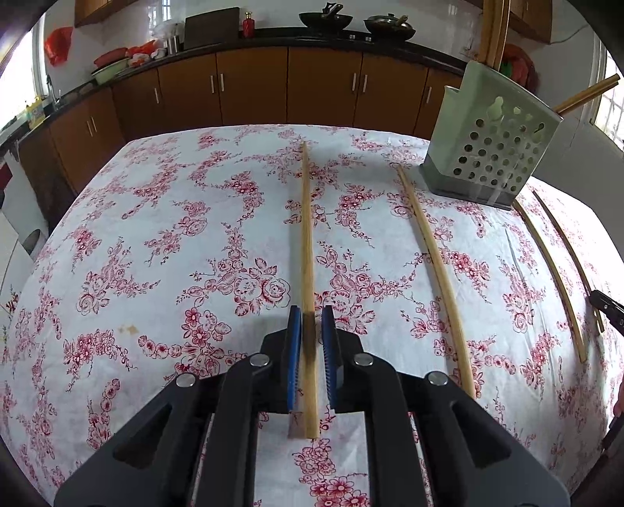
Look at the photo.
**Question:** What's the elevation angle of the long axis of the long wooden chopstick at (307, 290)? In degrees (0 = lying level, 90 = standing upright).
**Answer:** 1°

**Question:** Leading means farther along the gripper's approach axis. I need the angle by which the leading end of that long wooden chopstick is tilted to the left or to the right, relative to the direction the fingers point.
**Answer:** 1° to the left

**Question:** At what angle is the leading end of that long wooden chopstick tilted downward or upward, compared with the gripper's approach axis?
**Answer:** 35° upward

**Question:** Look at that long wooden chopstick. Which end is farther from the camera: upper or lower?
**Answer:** The upper end

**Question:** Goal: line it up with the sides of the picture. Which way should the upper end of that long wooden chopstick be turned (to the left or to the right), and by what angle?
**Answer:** Turn it 1° to the right

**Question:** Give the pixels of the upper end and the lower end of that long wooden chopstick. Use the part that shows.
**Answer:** (305, 141) and (311, 438)

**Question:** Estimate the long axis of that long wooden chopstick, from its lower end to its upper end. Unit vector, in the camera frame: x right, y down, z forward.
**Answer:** (-0.03, -0.77, 0.63)

